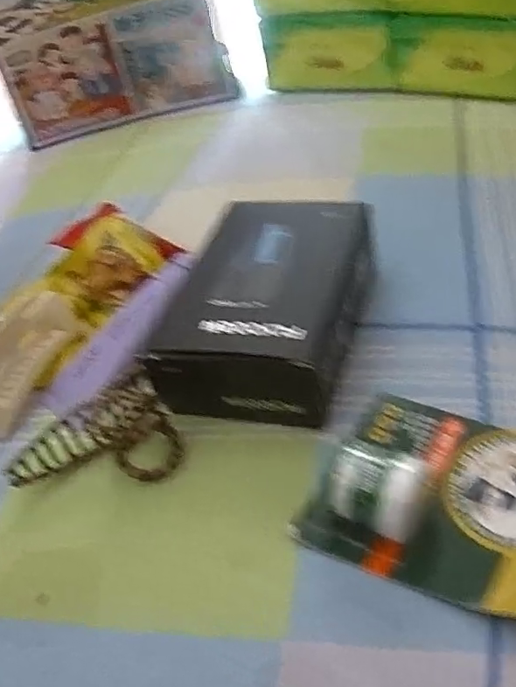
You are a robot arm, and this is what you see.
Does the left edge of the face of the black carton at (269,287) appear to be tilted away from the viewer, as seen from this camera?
Yes.
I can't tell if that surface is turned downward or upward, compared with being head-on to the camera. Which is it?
Up.
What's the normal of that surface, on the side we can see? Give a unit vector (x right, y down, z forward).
x=-0.18, y=-0.72, z=-0.67
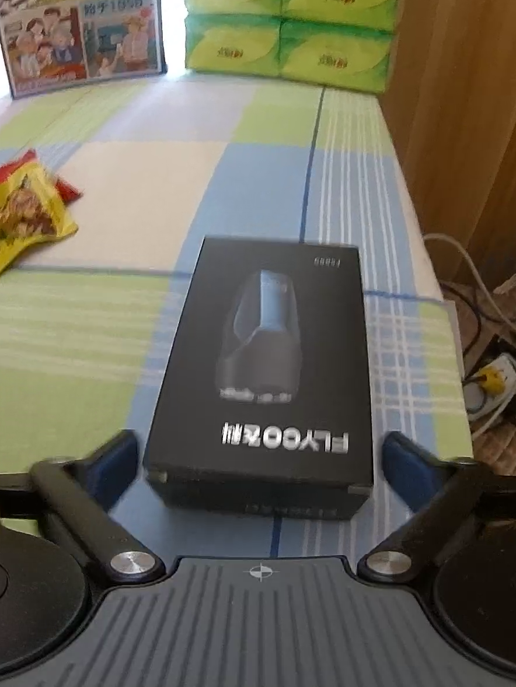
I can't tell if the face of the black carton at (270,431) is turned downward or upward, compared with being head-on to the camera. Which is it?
Up.
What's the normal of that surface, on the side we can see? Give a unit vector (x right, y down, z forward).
x=0.02, y=-0.61, z=-0.79
